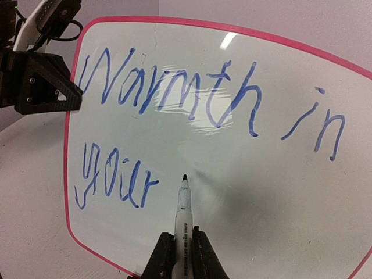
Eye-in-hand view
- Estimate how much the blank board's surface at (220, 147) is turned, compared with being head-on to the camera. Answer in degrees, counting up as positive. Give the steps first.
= Normal (right, down, forward): (-0.29, 0.16, -0.94)
Result: -12
